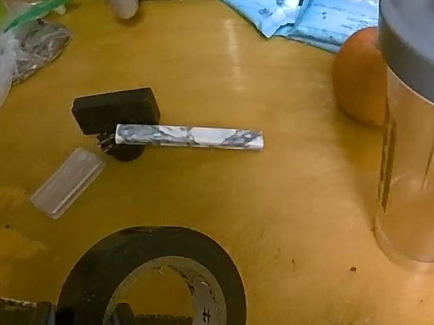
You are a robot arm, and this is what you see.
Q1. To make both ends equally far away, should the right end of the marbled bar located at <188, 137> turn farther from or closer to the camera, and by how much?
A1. 0 degrees

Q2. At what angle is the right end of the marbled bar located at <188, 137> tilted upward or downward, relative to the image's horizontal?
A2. 3 degrees downward

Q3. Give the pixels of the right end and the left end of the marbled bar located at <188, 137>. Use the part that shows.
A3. <264, 142> and <112, 134>

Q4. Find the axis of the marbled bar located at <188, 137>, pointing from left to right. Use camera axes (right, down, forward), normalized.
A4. x=1.00, y=0.05, z=0.06

